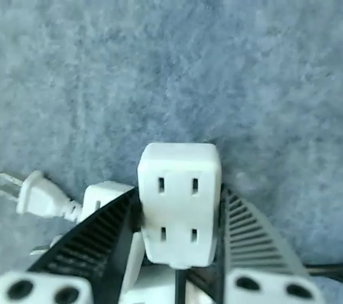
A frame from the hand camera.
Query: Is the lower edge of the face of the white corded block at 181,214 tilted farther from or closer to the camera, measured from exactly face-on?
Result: farther
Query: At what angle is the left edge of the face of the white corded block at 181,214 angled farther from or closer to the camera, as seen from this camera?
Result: farther by 8 degrees
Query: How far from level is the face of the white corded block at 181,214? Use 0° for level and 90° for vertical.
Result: 4 degrees
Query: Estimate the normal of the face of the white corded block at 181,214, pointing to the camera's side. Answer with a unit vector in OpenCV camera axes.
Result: x=-0.14, y=0.42, z=-0.90
